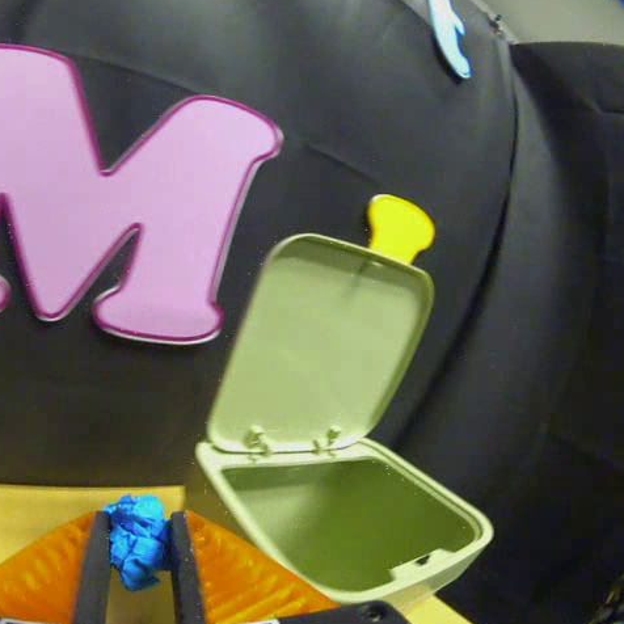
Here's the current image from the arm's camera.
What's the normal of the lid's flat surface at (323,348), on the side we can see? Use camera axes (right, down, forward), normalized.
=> [0.59, 0.28, -0.76]
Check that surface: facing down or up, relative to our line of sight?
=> down
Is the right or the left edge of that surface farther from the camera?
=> the right edge
